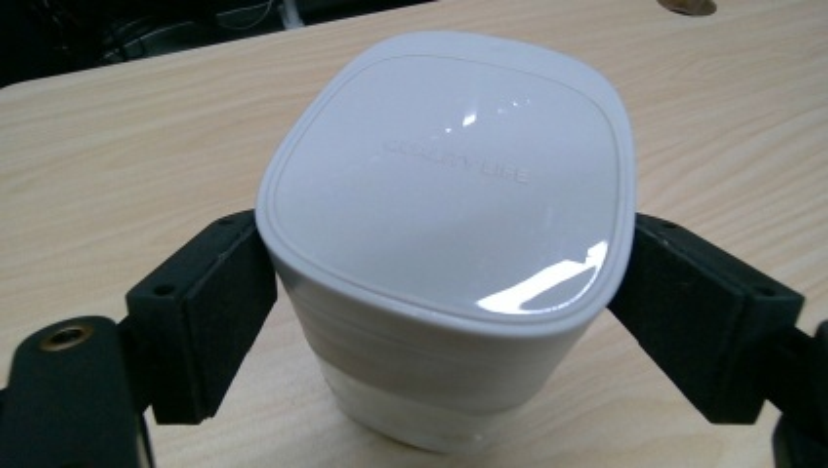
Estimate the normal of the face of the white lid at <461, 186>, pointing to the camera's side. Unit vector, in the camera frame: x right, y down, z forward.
[0.00, -0.50, -0.87]
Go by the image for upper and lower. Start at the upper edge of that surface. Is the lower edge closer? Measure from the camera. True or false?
True.
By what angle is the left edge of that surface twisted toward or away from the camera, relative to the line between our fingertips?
0 degrees.
